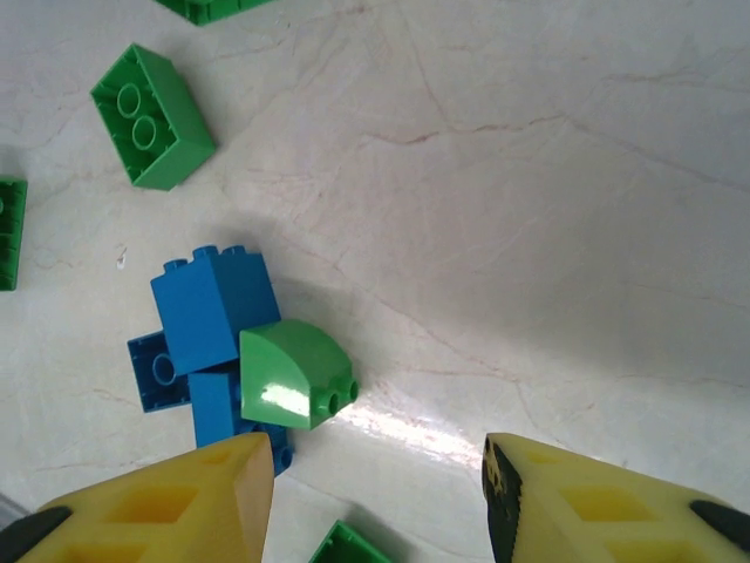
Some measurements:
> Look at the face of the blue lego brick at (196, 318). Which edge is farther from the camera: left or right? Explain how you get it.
Normal (right, down, forward): x=-0.39, y=0.06, z=-0.92
Result: the left edge
